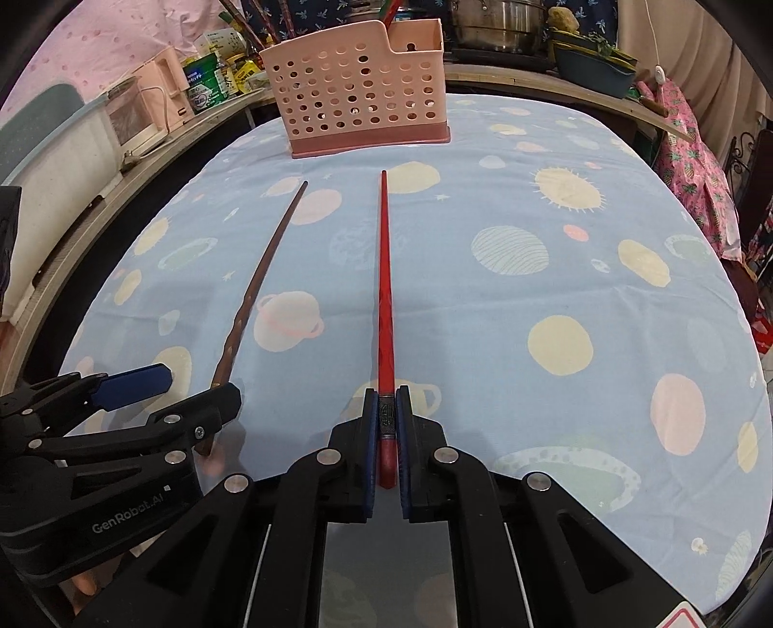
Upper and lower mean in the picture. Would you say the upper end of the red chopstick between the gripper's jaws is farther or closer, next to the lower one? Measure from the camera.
Farther
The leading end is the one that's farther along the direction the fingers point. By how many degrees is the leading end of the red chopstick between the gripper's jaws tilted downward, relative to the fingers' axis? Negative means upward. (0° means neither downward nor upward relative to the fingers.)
-38
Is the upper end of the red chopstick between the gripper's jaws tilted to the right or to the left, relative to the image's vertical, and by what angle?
1° to the left
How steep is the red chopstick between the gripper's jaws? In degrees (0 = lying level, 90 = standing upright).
3°
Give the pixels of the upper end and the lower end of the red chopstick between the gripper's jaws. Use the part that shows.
column 383, row 171 and column 388, row 488
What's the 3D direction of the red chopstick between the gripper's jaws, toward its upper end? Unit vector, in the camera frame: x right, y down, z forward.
[-0.01, -0.77, 0.64]
